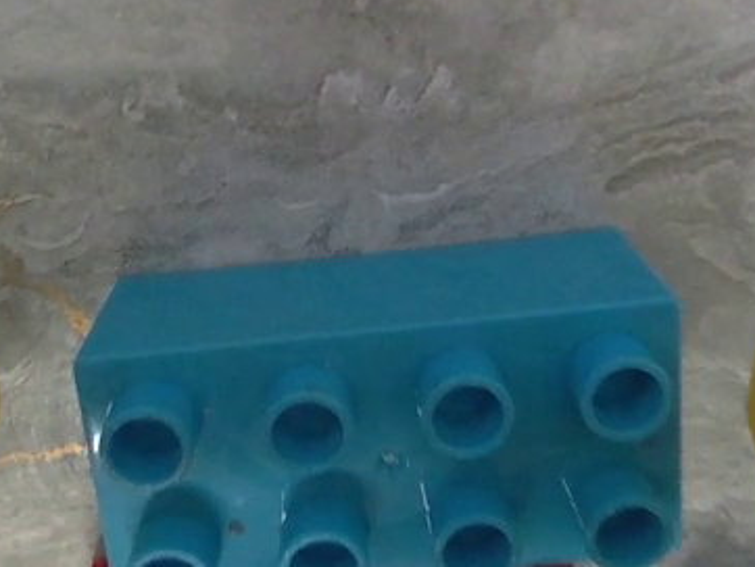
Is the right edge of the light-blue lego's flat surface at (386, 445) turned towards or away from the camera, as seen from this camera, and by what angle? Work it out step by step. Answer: Normal (right, down, forward): (0.04, 0.38, -0.92)
Result: Away from the camera by 3°
